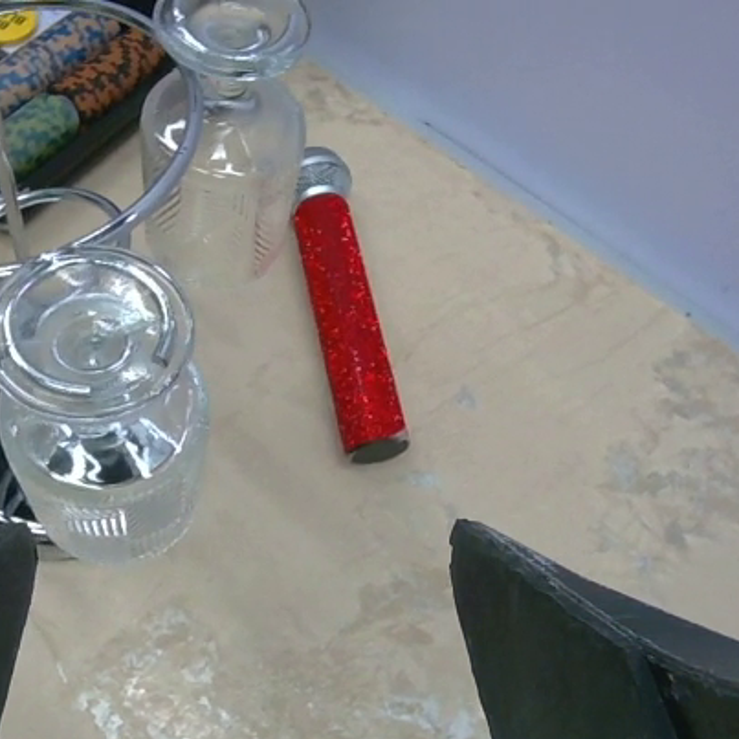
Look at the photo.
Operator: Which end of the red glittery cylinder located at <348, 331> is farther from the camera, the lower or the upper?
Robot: upper
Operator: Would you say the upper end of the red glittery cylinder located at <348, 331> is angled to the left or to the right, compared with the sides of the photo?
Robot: left
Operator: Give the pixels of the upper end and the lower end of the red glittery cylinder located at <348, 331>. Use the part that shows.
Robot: <319, 195> and <376, 461>
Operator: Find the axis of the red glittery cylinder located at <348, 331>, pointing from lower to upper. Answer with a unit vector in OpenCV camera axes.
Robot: (-0.20, -0.87, 0.46)
